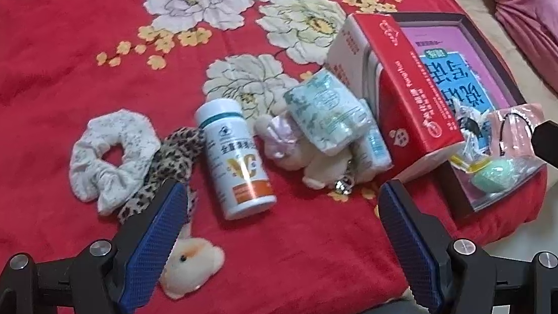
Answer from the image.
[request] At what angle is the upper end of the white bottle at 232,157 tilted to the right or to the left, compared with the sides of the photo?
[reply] 16° to the left
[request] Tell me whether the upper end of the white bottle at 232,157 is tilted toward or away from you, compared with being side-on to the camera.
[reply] away from me
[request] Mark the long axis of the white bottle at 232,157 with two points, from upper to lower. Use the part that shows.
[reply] 216,99 and 249,216
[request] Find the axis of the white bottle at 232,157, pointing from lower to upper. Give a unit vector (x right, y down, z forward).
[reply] [-0.31, -0.90, 0.31]
